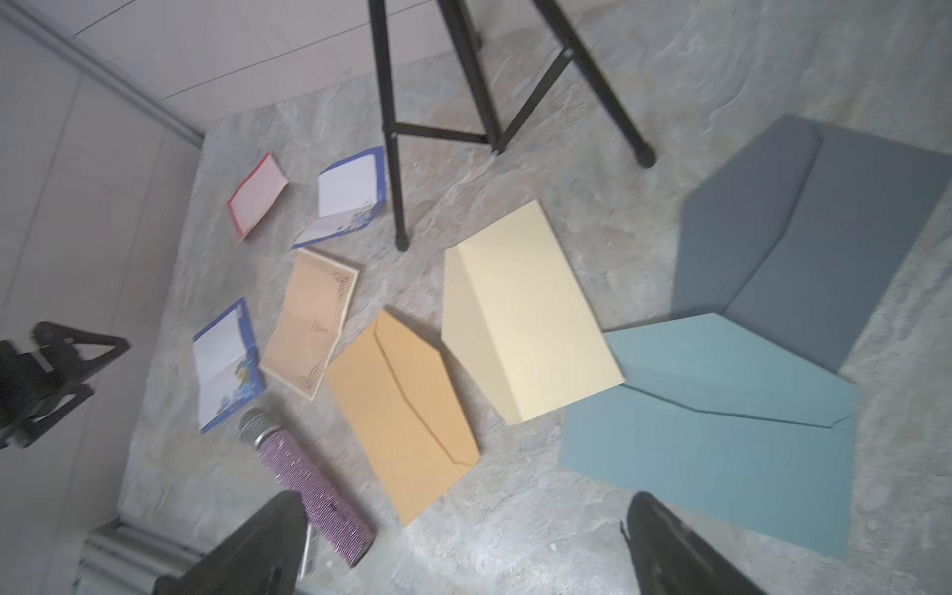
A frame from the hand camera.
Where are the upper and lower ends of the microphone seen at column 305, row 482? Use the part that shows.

column 246, row 411 and column 364, row 554

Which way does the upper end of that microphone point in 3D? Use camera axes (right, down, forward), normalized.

[-0.79, -0.51, 0.34]

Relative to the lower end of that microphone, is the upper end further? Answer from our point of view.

yes

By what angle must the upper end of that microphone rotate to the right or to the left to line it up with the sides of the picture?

turn it 39° right

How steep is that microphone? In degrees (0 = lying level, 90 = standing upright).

4°

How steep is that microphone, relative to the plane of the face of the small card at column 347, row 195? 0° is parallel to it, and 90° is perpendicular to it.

3°

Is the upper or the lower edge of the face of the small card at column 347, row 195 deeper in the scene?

upper

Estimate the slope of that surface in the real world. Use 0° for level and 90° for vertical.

1°

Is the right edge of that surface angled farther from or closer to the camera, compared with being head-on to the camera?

closer

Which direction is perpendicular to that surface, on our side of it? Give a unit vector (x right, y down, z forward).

[-0.31, -0.25, -0.92]

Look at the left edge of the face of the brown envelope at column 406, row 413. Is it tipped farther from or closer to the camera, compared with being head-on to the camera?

farther

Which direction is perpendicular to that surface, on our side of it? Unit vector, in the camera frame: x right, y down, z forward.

[-0.31, -0.26, -0.91]

